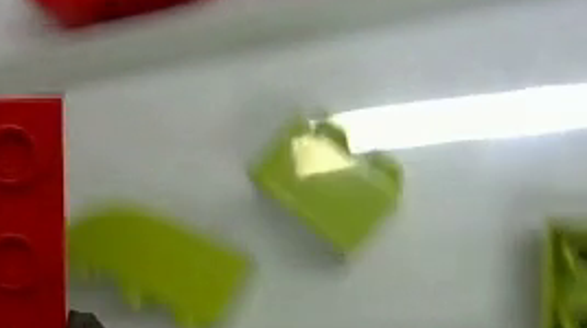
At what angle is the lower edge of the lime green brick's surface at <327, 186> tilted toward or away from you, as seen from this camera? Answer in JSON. {"direction": "toward", "degrees": 7}
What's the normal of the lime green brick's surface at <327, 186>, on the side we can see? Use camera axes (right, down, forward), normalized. [-0.06, -0.15, -0.99]
